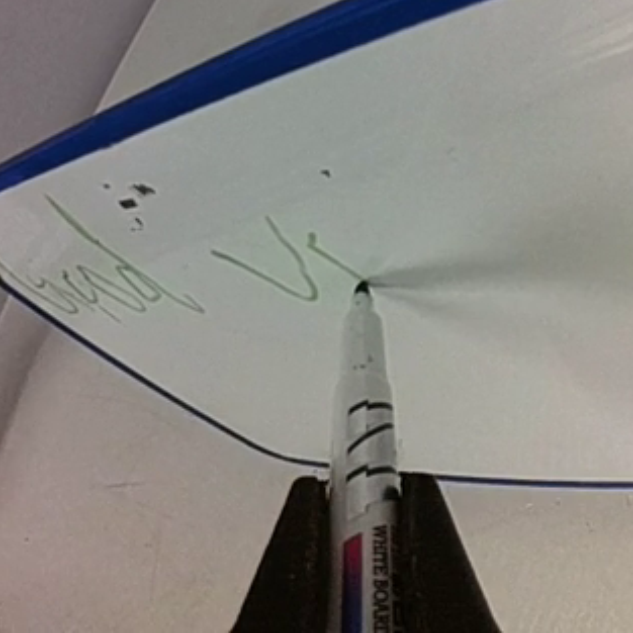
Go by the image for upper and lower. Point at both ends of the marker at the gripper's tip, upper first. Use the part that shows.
<366, 284> and <364, 632>
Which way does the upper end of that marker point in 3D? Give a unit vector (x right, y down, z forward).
(0.07, -0.48, 0.88)
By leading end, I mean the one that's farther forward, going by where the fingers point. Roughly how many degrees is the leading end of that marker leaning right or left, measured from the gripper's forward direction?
0°
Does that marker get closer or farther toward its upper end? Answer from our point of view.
Farther
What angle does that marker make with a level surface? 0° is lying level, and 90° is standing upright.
30°
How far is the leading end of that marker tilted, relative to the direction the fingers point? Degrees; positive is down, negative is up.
12
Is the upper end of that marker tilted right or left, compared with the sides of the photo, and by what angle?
0°
